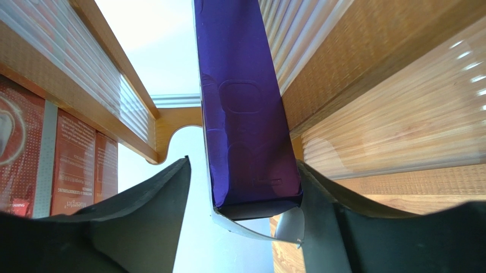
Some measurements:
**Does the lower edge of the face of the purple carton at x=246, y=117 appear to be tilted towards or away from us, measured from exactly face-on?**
towards

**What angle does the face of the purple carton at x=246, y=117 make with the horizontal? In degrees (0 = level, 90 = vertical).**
89 degrees

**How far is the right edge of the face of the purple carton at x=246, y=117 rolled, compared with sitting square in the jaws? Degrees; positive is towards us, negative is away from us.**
-6

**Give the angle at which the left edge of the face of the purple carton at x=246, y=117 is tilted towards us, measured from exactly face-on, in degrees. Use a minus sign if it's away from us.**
7

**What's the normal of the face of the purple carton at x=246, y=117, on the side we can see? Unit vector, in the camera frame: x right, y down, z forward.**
[0.10, -0.41, -0.91]

